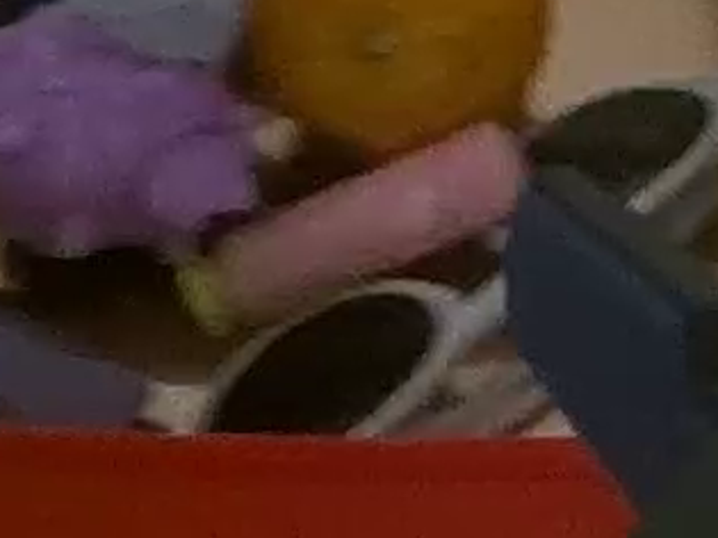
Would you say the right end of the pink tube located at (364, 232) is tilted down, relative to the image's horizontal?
No
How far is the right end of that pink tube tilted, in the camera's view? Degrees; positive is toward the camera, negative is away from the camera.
10
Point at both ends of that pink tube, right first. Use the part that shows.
(530, 161) and (197, 299)
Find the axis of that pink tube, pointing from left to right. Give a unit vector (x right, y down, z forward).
(0.91, -0.37, -0.19)
